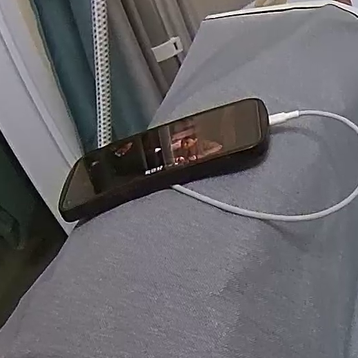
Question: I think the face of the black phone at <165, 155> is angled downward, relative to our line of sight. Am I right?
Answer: No.

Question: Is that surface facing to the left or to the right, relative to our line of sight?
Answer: Left.

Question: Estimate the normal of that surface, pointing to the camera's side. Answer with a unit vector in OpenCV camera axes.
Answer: (-0.35, -0.77, -0.53)

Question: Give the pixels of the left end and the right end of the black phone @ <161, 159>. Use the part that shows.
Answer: <57, 205> and <269, 121>

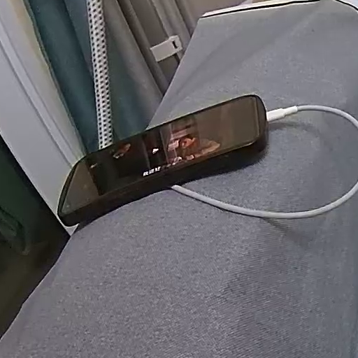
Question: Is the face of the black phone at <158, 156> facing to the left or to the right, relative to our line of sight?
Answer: Left.

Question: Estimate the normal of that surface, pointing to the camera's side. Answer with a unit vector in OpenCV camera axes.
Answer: (-0.38, -0.76, -0.52)

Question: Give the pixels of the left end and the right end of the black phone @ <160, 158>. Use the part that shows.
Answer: <54, 200> and <269, 123>

